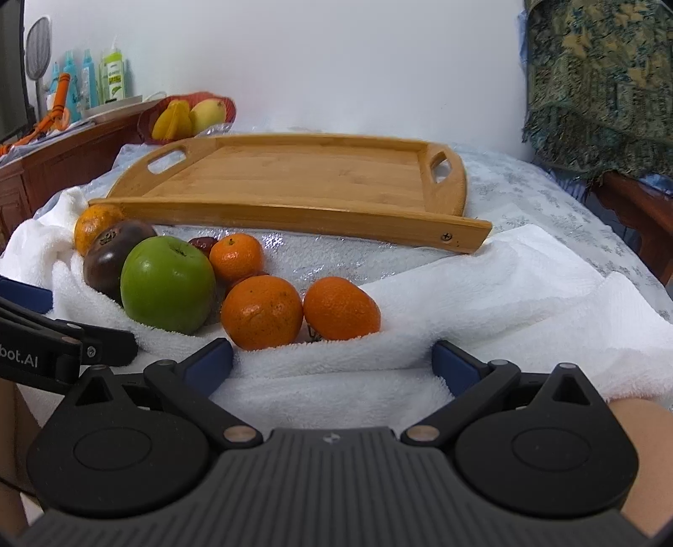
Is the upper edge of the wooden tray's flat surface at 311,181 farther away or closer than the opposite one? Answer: farther away
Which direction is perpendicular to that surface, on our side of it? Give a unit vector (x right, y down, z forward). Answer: [0.00, -0.82, -0.58]
